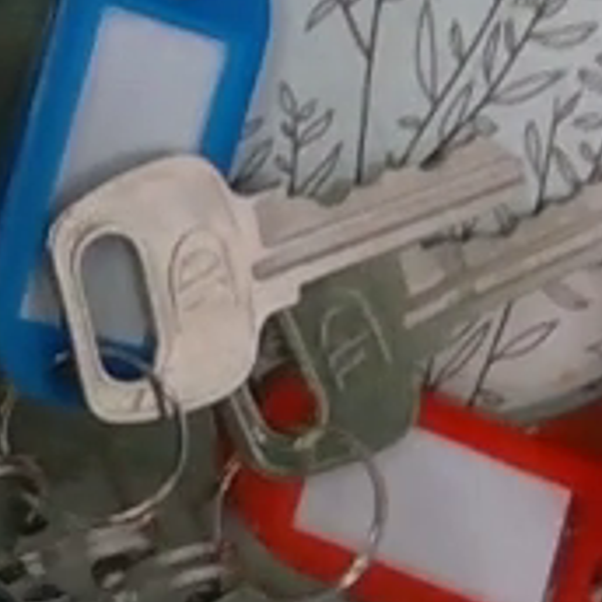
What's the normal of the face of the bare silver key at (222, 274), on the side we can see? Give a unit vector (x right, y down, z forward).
x=0.58, y=0.06, z=-0.81
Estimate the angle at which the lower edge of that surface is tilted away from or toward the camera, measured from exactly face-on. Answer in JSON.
{"direction": "away", "degrees": 3}
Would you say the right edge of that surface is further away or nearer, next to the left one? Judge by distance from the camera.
further away
